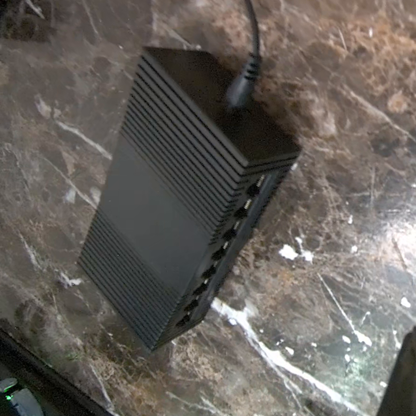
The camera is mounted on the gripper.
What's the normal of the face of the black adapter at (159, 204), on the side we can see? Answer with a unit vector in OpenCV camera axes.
[-0.80, 0.28, -0.53]
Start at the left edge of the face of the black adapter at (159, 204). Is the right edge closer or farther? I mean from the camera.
Closer
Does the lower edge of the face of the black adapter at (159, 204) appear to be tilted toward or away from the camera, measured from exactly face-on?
Away from the camera
